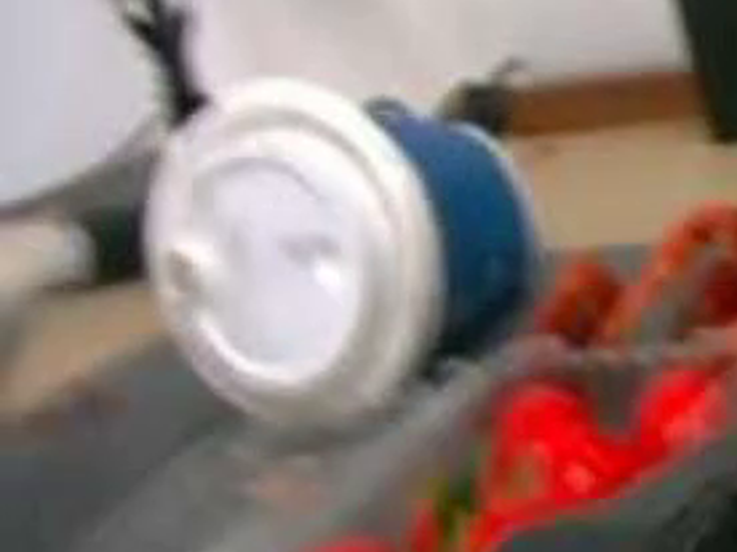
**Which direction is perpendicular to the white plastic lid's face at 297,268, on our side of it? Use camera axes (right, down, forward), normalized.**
(-0.50, 0.06, -0.87)

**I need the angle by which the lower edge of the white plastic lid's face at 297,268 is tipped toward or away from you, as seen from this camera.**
away from me by 4°

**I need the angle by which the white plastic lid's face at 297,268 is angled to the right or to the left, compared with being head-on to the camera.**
to the left by 32°

